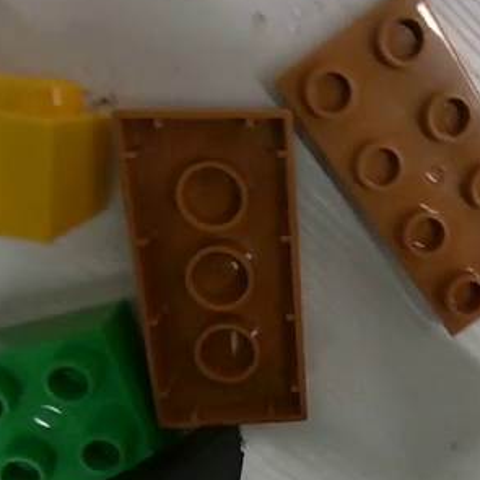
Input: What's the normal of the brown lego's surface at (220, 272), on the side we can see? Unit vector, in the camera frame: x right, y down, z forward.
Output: x=-0.07, y=0.18, z=-0.98
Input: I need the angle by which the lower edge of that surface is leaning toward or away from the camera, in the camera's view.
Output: 13° away.
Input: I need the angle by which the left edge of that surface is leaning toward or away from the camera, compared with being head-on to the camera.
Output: 6° away.
